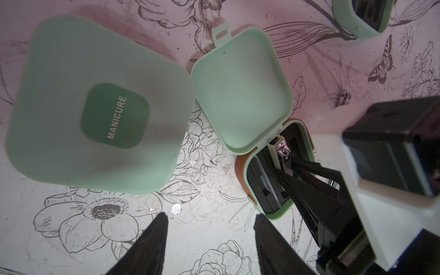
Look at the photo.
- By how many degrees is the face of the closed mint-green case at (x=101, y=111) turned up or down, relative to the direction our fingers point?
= up by 16°
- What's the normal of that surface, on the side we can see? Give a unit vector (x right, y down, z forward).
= [0.42, 0.19, -0.89]
